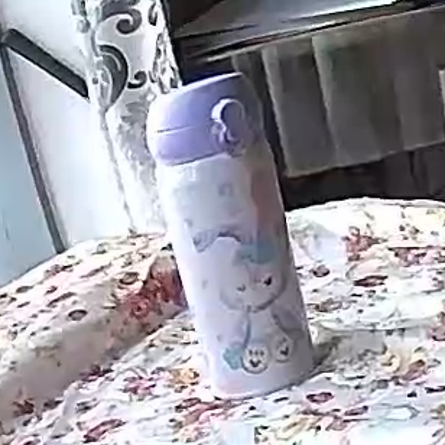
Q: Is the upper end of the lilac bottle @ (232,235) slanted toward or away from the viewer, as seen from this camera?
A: toward
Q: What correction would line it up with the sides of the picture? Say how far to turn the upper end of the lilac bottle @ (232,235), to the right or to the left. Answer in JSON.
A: {"turn": "right", "degrees": 12}
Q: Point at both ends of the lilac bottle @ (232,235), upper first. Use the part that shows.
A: (200,80) and (268,391)
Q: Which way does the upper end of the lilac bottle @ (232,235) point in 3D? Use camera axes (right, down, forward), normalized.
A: x=-0.24, y=-0.95, z=-0.22
